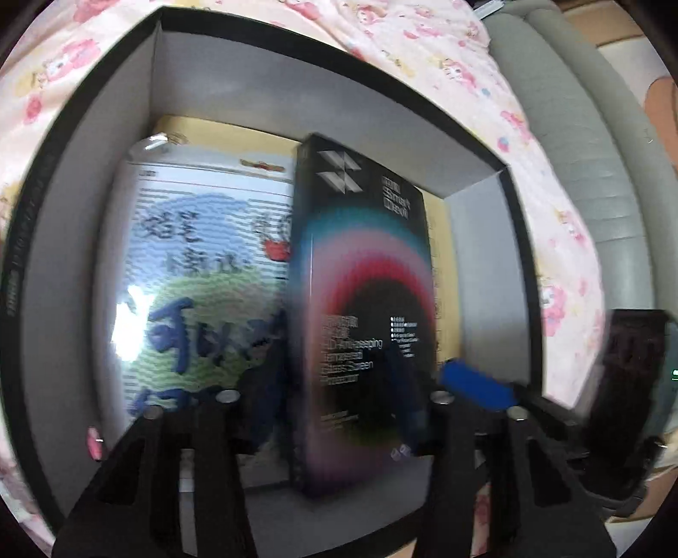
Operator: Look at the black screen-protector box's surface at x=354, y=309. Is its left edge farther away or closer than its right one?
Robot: closer
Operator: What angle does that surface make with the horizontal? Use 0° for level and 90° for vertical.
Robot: 2°
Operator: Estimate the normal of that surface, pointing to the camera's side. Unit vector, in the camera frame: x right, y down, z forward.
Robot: [0.55, -0.15, -0.82]
